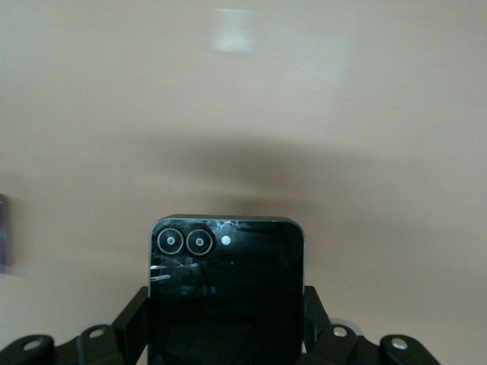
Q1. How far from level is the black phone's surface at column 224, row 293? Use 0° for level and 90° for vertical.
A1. 19°

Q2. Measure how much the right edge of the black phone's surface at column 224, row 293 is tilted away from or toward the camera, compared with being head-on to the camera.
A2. toward by 4°

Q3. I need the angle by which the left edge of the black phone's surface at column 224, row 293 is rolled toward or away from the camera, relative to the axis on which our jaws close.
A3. 0°

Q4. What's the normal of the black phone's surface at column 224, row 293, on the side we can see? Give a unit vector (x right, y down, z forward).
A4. [-0.01, -0.07, -1.00]

